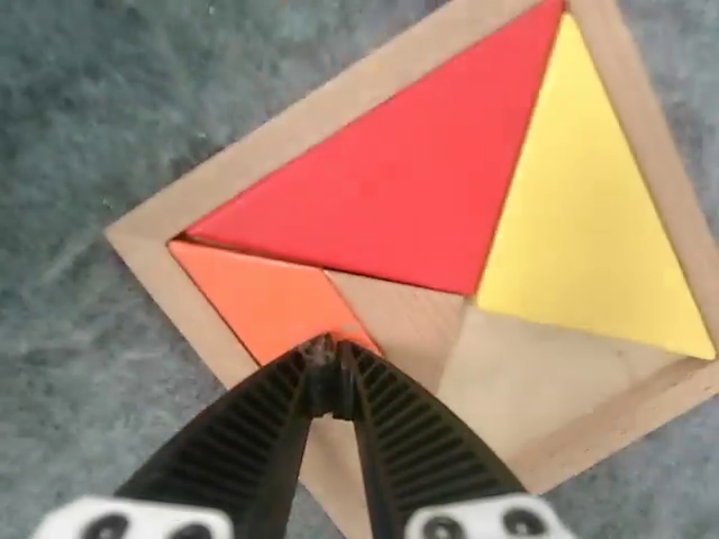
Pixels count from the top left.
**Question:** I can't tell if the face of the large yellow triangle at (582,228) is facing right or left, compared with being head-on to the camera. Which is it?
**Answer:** Right

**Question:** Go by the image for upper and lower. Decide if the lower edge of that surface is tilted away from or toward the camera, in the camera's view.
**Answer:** Away

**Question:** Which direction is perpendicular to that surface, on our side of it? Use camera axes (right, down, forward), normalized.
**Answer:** (0.13, 0.27, -0.95)

